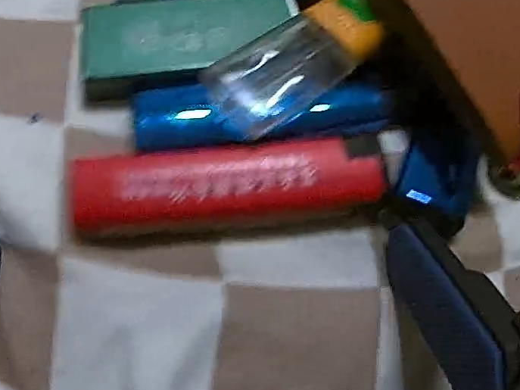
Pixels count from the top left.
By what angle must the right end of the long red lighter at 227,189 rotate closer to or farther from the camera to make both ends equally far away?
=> turn it 5° closer to the camera
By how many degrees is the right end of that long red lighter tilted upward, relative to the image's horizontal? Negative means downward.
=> 6
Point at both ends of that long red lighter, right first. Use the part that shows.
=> 387,168 and 66,201
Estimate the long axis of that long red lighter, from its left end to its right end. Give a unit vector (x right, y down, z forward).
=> (0.98, -0.11, 0.14)
